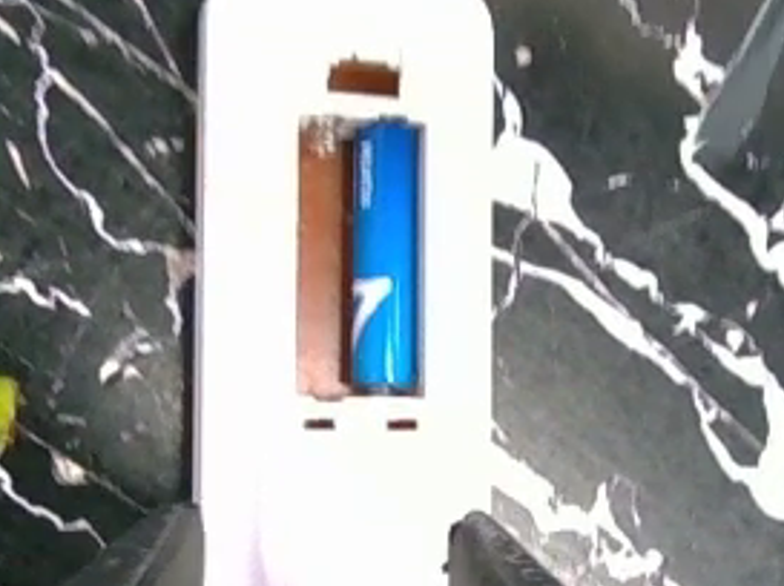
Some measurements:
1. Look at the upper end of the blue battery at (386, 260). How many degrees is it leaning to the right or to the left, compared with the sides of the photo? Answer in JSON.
{"direction": "none", "degrees": 0}
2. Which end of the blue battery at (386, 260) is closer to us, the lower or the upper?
The lower end
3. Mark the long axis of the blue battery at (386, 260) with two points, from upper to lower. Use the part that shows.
(385, 122) and (387, 395)
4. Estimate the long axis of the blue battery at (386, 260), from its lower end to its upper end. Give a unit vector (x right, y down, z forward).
x=-0.01, y=-0.99, z=0.11
